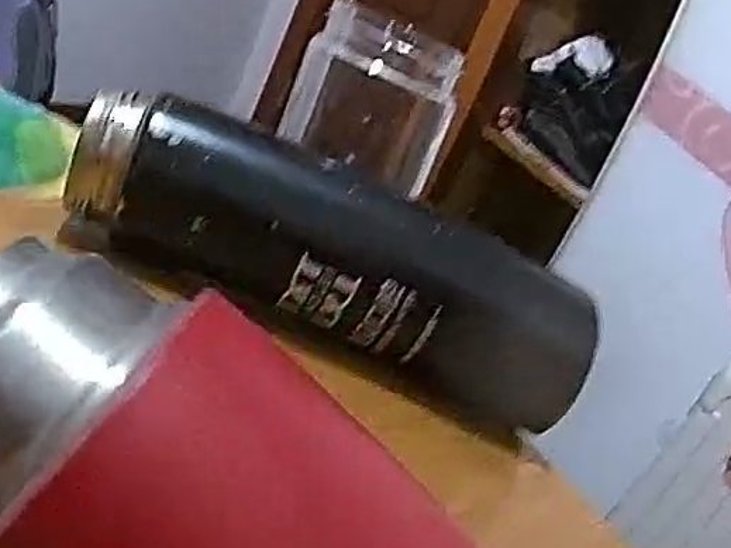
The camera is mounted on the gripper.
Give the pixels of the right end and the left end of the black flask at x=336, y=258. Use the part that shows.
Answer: x=579, y=396 and x=77, y=145
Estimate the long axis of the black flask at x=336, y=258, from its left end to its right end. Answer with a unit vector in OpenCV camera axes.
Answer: [0.88, 0.41, 0.23]
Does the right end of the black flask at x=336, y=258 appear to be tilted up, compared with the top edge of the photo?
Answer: No.
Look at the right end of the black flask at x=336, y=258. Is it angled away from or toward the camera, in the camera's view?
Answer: Away.
